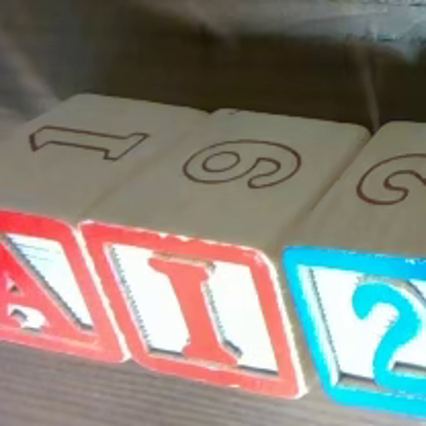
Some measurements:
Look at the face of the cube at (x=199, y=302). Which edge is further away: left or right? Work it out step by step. Normal (right, down, forward): [-0.56, 0.57, -0.60]
Result: Left.
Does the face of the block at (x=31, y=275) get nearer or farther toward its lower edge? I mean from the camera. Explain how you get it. Normal (right, down, forward): [-0.57, 0.57, -0.59]
Result: Farther.
